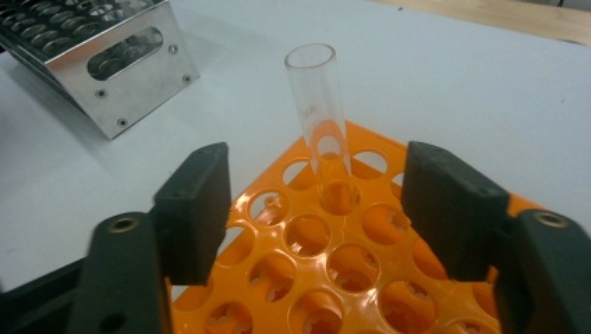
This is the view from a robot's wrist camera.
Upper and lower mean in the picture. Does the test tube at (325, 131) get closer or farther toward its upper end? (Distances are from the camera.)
Closer

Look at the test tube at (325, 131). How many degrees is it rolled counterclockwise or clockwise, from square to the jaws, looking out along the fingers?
16 degrees counterclockwise

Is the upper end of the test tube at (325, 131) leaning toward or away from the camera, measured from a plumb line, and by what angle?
4 degrees away from the camera

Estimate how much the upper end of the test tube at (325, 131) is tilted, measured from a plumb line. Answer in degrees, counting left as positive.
5

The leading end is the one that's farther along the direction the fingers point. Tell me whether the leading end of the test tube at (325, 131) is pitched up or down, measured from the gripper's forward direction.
Down

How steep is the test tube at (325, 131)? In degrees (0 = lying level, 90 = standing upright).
83 degrees

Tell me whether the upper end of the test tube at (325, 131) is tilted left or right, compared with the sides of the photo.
Left

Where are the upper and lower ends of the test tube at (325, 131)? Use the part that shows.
(305, 45) and (343, 214)

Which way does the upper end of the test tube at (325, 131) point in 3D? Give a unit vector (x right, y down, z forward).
x=-0.23, y=-0.65, z=-0.73

